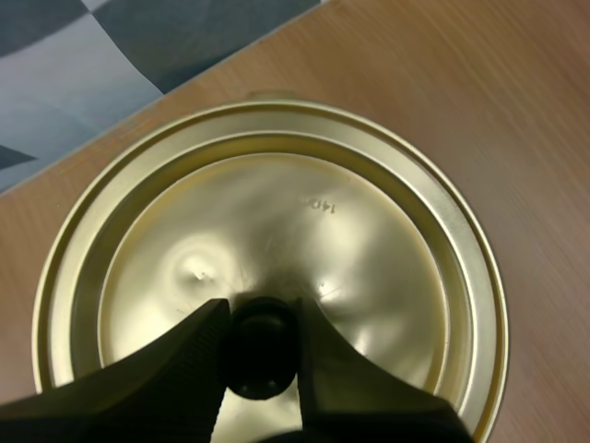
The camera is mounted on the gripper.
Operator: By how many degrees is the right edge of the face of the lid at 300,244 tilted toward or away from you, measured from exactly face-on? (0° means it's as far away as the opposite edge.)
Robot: 2 degrees toward
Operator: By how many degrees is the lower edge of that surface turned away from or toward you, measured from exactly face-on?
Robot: 1 degree toward
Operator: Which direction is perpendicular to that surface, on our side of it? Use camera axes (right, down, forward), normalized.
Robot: x=-0.04, y=-0.08, z=-1.00
